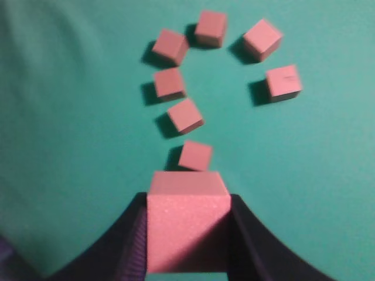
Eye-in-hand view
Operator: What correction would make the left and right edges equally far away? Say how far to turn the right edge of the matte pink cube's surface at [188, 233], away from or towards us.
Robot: Turn it 3 deg towards us
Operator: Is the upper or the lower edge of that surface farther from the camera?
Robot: The lower edge
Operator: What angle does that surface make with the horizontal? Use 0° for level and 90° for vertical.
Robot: 22 deg
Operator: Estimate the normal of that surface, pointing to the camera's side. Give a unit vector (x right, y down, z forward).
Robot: [0.04, 0.19, -0.98]
